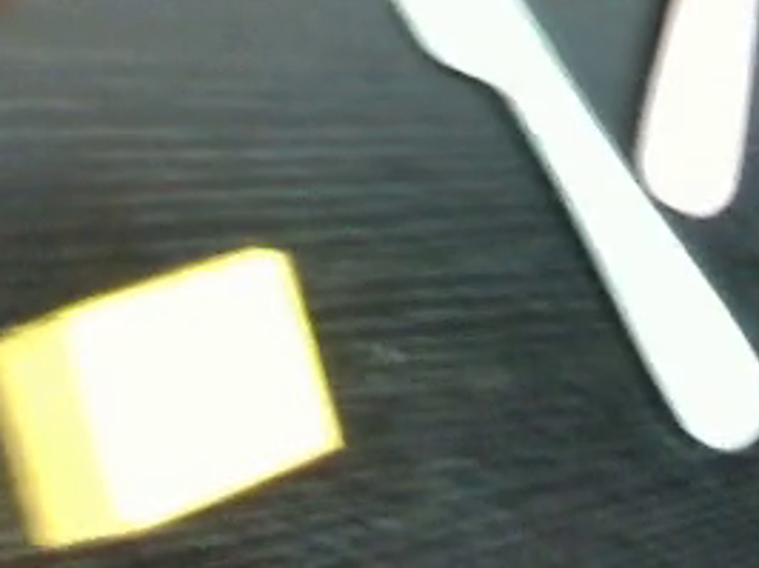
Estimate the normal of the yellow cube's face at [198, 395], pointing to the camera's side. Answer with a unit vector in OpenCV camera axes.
[0.48, -0.14, -0.87]
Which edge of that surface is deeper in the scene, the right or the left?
The right edge.
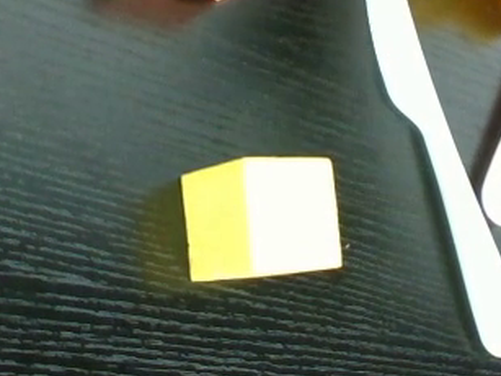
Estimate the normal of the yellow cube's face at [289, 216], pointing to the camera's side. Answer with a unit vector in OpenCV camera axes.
[0.58, -0.11, -0.80]
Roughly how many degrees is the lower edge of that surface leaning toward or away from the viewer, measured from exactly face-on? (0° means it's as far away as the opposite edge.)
7° toward the viewer.
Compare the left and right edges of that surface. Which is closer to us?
The left edge.
